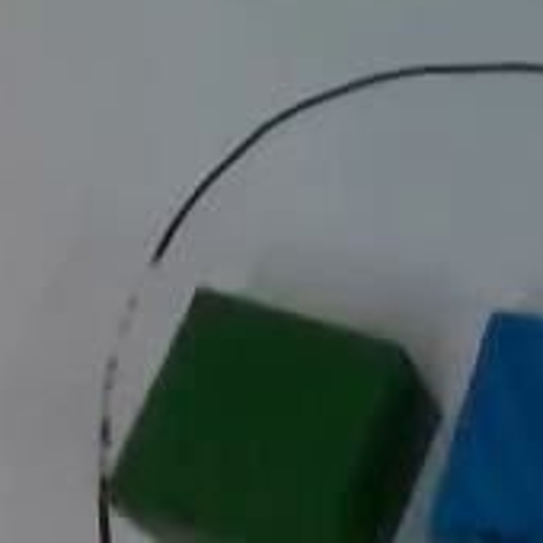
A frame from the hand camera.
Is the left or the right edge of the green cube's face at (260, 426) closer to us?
right
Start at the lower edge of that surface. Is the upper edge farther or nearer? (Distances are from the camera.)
farther
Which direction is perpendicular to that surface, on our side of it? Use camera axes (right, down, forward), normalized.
(-0.22, -0.35, -0.91)
